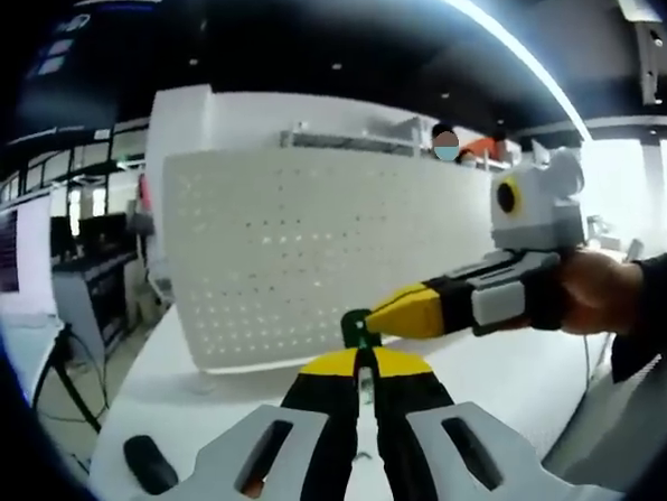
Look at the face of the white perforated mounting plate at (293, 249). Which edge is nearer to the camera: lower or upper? the upper edge
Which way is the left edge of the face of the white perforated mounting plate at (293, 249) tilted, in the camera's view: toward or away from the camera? toward the camera
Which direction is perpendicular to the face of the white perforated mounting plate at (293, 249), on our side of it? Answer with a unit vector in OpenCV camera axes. x=0.33, y=0.16, z=-0.93
